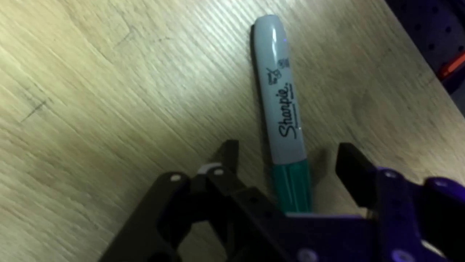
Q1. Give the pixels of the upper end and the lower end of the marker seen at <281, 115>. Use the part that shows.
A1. <264, 15> and <297, 213>

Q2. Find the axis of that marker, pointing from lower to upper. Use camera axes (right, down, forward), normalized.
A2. (-0.18, -0.98, -0.11)

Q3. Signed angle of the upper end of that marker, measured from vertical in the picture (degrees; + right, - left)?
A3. -9

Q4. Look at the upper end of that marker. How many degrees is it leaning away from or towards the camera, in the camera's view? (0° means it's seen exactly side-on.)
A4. 6 degrees towards the camera

